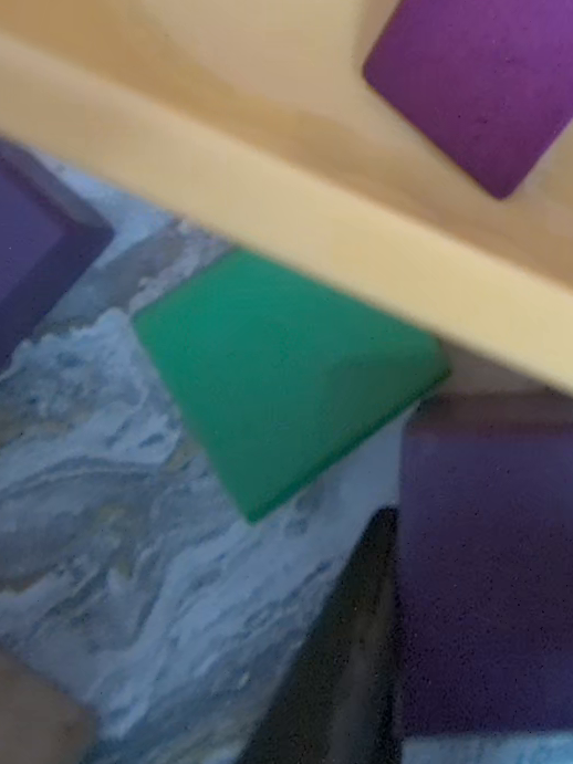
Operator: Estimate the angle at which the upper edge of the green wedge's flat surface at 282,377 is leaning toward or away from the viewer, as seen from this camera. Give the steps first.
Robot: Normal (right, down, forward): x=-0.19, y=0.13, z=-0.97
Result: 7 deg toward
